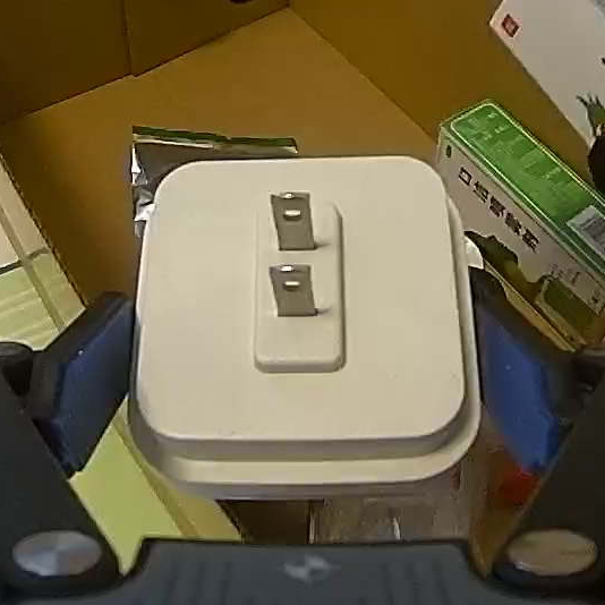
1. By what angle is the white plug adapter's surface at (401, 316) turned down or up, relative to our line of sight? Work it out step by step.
Normal (right, down, forward): x=-0.03, y=-0.42, z=-0.91
Result: 24° up.
